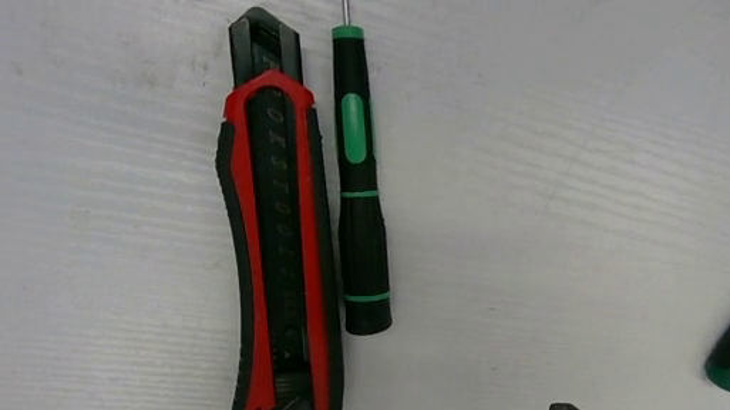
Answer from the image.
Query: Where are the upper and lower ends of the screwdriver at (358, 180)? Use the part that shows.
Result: (348, 0) and (367, 335)
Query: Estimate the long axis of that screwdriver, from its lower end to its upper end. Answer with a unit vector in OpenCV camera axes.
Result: [-0.04, -1.00, -0.05]
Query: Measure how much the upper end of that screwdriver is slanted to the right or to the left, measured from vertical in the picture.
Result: 3 degrees to the left
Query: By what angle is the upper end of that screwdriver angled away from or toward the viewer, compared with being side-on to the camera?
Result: 0 degrees
